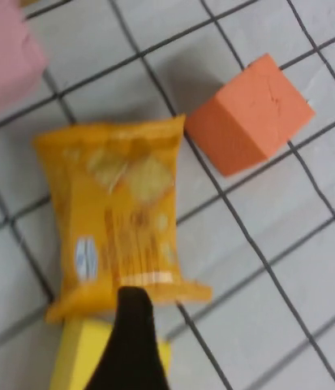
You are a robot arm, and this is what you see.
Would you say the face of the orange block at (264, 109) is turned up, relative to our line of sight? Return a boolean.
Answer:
True
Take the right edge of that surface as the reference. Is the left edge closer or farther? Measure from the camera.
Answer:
Closer
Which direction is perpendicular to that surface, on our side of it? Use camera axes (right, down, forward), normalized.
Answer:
(0.33, -0.23, -0.92)
